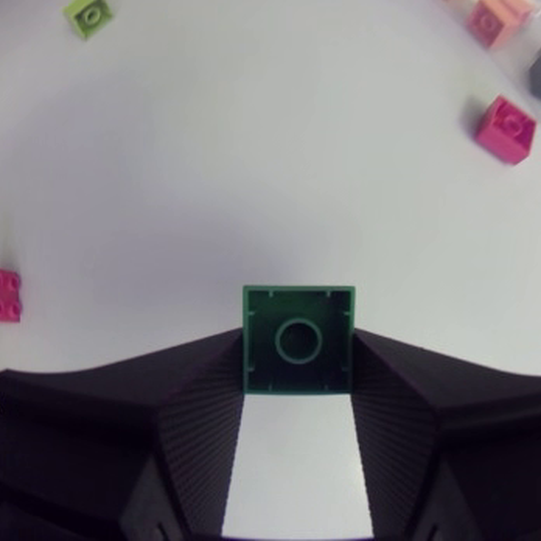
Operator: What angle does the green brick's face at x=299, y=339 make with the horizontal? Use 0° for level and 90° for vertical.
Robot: 5 degrees
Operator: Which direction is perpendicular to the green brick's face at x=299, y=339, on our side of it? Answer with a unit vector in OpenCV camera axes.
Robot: [-0.05, -0.06, -1.00]
